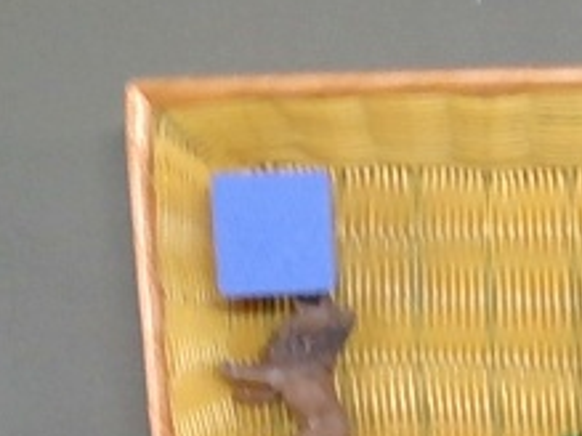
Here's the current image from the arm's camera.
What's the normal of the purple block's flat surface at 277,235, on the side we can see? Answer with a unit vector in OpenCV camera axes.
x=-0.14, y=-0.03, z=-0.99
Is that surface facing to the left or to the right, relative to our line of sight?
To the left.
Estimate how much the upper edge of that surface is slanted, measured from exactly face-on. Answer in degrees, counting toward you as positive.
-1
